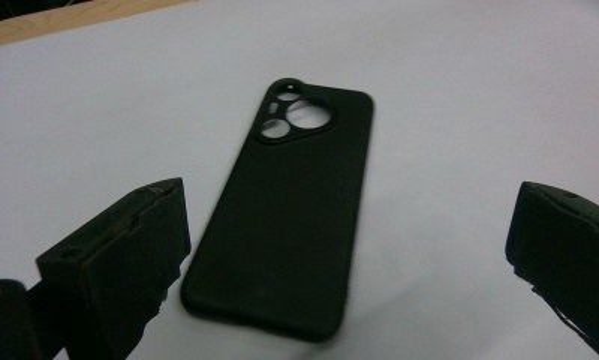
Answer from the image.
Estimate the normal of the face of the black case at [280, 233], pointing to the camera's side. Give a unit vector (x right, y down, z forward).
(-0.03, -0.58, -0.82)

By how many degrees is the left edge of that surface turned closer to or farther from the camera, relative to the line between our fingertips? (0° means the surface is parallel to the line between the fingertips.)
Closer by 1 degree.

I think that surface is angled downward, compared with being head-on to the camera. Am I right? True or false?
False.

